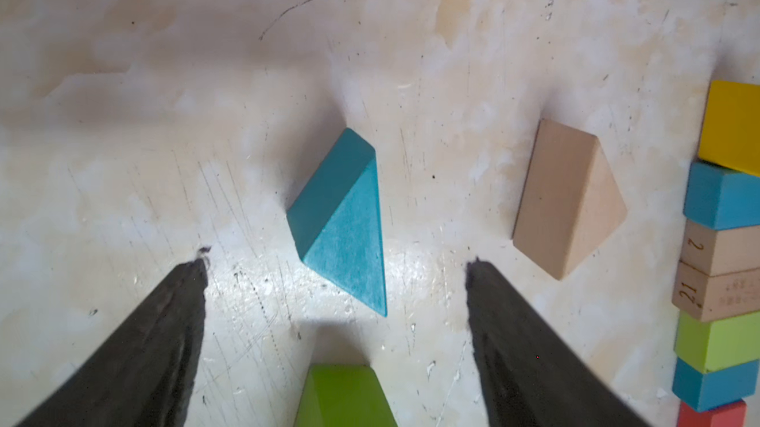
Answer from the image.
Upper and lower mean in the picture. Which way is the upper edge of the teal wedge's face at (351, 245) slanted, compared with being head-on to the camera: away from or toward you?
toward me
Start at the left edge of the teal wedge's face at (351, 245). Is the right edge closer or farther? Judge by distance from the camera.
farther
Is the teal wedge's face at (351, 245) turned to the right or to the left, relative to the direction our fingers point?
to the right
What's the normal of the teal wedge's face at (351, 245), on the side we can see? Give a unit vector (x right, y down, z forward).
[0.37, 0.41, -0.83]
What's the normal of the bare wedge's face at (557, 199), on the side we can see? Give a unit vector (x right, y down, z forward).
[-0.88, -0.06, -0.47]
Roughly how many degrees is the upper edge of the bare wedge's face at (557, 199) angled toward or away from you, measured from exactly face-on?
away from me by 3°
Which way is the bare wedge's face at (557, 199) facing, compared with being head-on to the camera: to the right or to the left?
to the left
